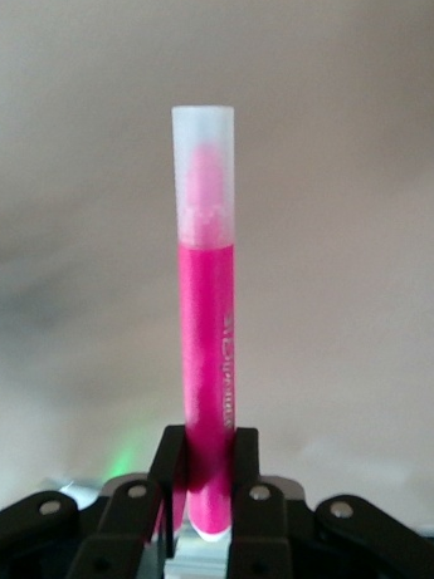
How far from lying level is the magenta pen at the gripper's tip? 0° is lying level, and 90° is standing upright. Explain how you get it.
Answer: Ends: lower (212, 539); upper (205, 107)
Axis, upper to lower (right, down, forward): x=0.01, y=0.93, z=0.37
Up: x=-0.23, y=0.75, z=-0.62
Result: 28°
